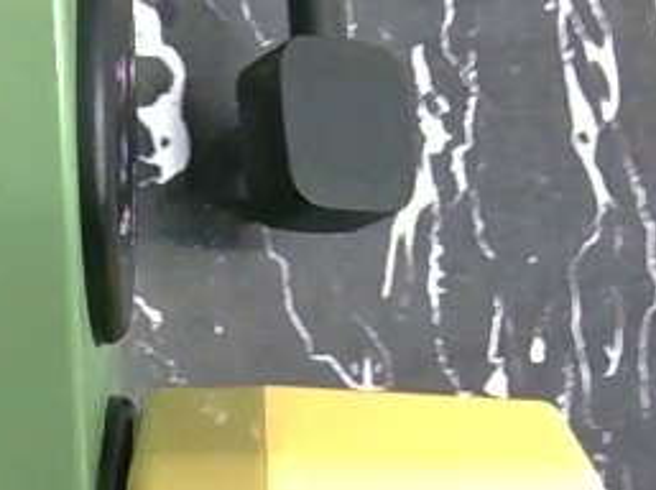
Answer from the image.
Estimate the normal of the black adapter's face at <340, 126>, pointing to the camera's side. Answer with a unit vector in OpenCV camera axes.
(0.71, -0.18, -0.67)
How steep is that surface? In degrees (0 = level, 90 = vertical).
5°.
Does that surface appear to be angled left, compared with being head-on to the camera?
Nope.
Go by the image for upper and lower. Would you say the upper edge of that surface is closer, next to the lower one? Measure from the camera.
Nope.
